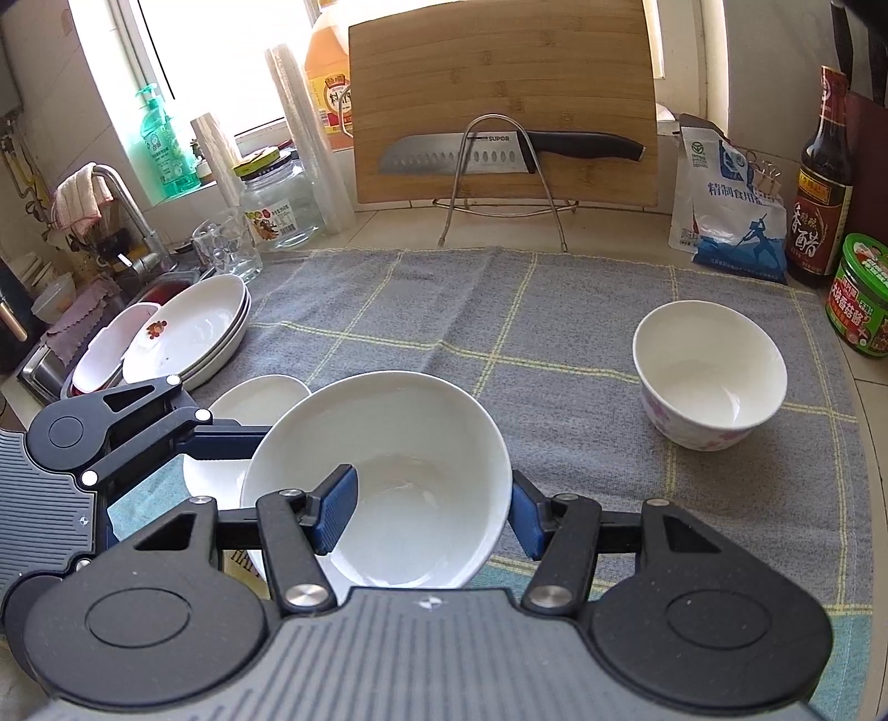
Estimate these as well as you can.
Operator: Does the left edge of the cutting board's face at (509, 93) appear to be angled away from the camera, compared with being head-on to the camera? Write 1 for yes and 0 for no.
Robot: 1
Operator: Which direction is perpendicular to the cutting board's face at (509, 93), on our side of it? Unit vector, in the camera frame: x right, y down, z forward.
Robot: x=-0.37, y=0.37, z=-0.85
